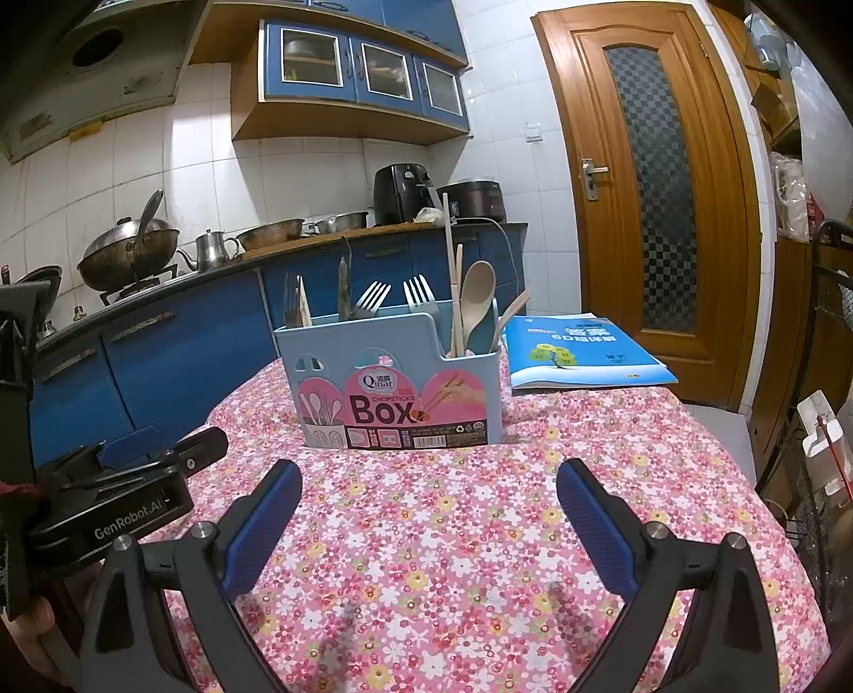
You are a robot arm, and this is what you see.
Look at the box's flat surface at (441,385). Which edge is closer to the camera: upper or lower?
the upper edge
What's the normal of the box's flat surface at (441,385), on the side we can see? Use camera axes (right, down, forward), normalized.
[-0.05, 0.26, -0.96]
